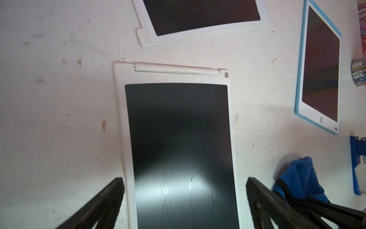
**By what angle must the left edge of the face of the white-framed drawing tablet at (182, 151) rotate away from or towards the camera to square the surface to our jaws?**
Turn it away from the camera by 22°

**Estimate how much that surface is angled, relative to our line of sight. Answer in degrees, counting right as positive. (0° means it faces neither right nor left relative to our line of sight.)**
23

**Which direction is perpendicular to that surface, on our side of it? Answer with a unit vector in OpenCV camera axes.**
x=0.38, y=-0.05, z=-0.92

